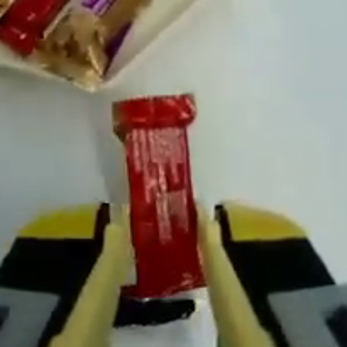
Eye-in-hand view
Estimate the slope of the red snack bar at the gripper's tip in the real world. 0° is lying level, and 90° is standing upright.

0 degrees.

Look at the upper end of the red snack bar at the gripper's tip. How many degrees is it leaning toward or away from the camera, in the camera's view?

Away from the camera by 1 degree.

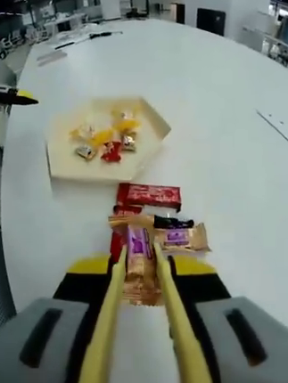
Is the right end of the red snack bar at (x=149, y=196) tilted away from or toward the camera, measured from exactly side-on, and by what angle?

Toward the camera by 6 degrees.

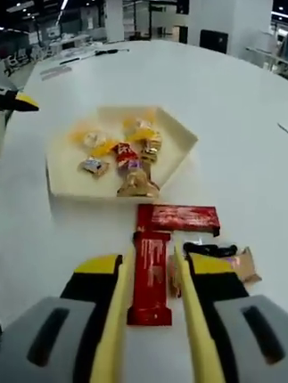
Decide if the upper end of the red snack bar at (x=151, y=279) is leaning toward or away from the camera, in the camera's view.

Away from the camera.

